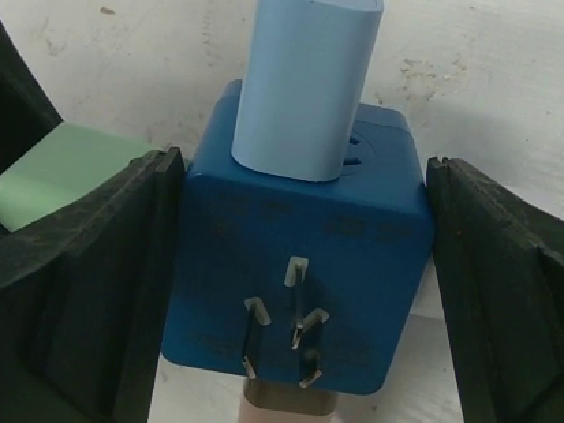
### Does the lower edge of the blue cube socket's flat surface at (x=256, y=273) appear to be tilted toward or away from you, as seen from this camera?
Away

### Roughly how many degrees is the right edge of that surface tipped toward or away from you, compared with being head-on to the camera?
7° toward

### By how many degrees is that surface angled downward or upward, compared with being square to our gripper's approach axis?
28° up

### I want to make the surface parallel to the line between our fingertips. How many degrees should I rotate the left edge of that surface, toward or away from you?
Turn it 1° toward me

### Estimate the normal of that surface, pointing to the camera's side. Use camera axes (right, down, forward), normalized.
(-0.06, 0.54, -0.84)

